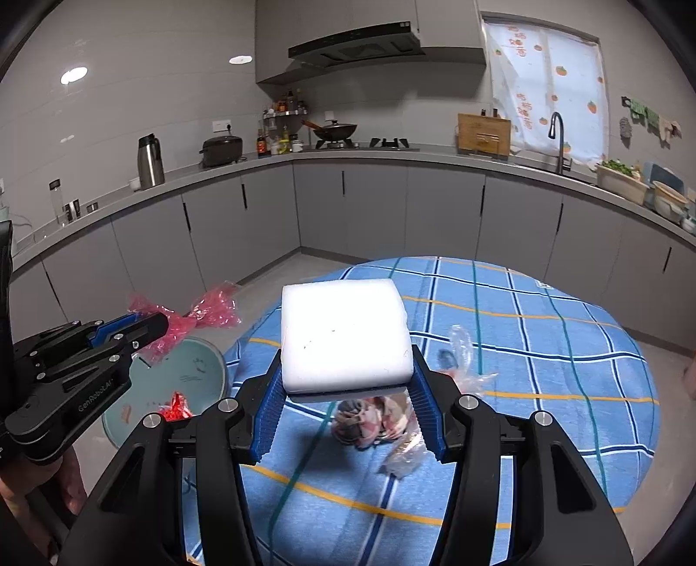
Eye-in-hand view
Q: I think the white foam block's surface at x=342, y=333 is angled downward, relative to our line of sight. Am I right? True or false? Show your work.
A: Normal (right, down, forward): (0.01, -0.64, -0.77)
Result: false
